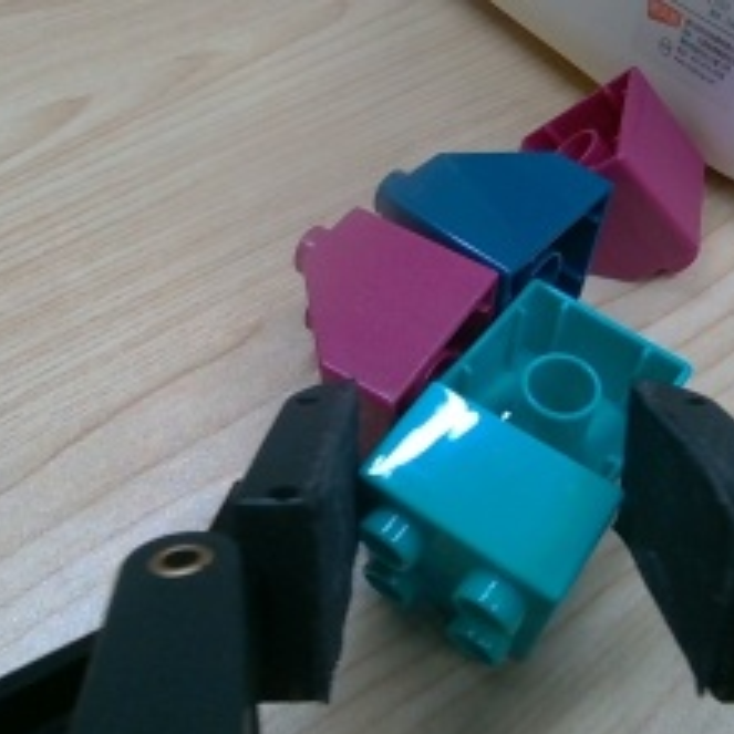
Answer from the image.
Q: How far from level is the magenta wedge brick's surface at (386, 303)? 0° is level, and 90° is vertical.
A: 0 deg
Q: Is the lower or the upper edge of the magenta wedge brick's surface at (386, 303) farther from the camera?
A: the upper edge
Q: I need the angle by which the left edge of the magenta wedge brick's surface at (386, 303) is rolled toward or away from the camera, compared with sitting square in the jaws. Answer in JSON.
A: {"direction": "toward", "degrees": 2}
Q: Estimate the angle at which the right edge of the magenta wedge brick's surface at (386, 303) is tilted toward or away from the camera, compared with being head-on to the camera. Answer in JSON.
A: {"direction": "none", "degrees": 0}
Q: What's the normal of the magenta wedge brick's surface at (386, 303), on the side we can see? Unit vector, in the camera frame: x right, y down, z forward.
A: [-0.03, -0.58, -0.82]
